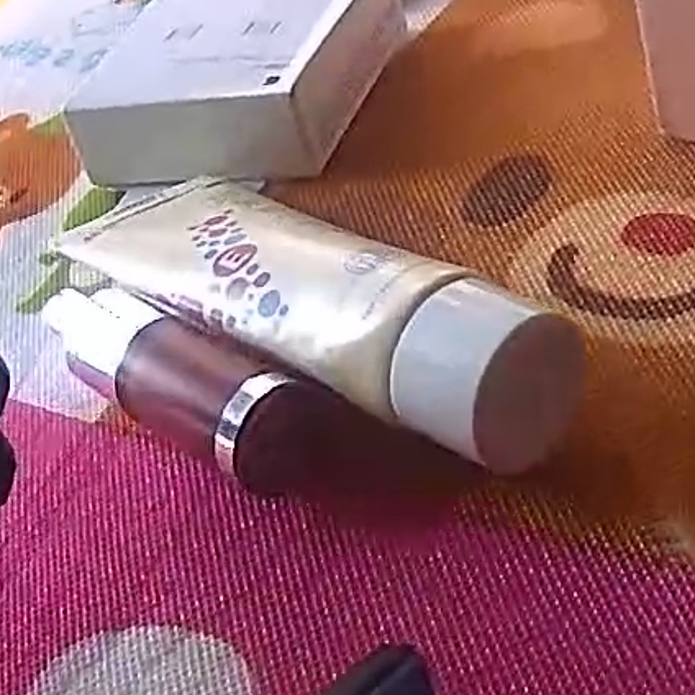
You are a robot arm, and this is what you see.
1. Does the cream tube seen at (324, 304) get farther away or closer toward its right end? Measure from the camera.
closer
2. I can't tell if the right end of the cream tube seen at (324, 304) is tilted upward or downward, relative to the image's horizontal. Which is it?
down
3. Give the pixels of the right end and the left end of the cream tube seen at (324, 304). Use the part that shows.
(574, 412) and (77, 193)
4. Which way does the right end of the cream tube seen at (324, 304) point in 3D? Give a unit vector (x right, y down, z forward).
x=0.63, y=0.29, z=-0.72
